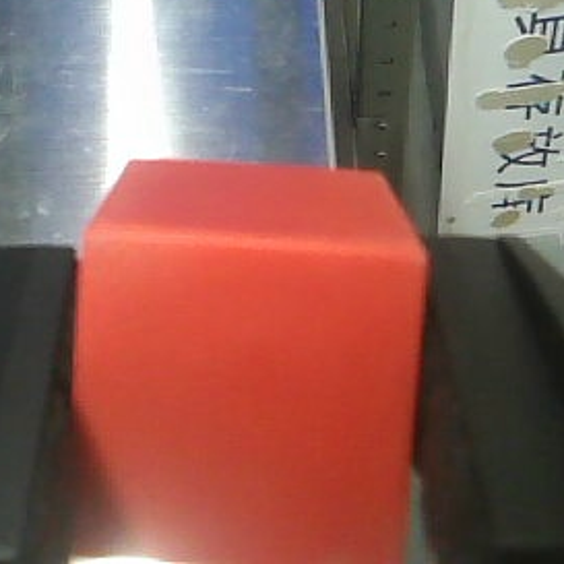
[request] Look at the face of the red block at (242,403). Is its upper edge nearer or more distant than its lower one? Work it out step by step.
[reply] Normal (right, down, forward): x=0.05, y=0.35, z=-0.93
Result: nearer
